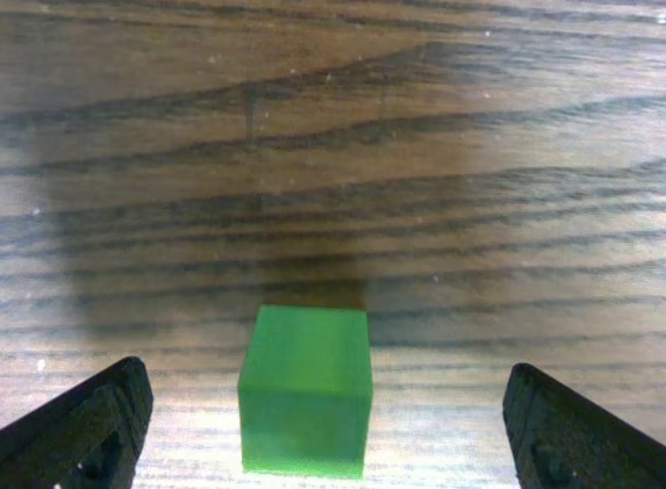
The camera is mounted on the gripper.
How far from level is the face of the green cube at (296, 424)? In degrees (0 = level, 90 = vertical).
5°

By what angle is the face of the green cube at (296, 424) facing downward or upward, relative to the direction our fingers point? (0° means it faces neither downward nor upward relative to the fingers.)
up by 7°

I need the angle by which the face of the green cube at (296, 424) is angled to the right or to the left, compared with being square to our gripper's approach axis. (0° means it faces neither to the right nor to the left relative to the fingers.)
left by 2°

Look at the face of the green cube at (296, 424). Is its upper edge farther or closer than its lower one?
closer

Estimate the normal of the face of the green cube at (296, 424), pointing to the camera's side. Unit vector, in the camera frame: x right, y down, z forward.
[-0.03, 0.35, -0.94]

